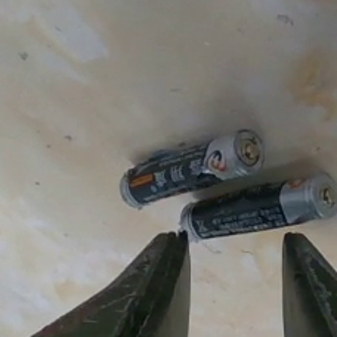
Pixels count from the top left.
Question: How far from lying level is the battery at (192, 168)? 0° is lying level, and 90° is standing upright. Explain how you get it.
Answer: Ends: right (263, 147); left (119, 189)
Axis, left to right (right, down, forward): [0.65, -0.20, -0.73]
Up: [-0.45, 0.69, -0.57]
Result: 1°

